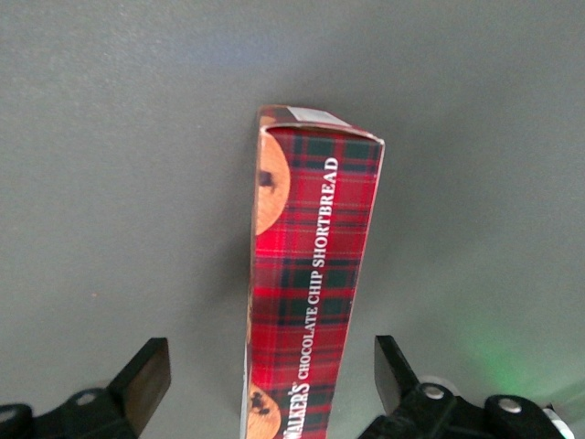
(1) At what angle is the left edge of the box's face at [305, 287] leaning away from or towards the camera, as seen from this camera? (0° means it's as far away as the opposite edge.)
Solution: towards the camera by 10°
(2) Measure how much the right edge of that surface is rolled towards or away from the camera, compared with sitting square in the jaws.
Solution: away from the camera by 6°
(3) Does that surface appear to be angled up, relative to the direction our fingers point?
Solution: no
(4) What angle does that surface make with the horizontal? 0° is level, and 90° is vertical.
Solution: 0°
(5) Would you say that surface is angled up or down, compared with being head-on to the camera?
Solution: down
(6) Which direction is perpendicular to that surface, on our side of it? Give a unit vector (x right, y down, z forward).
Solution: (0.11, 0.39, -0.91)
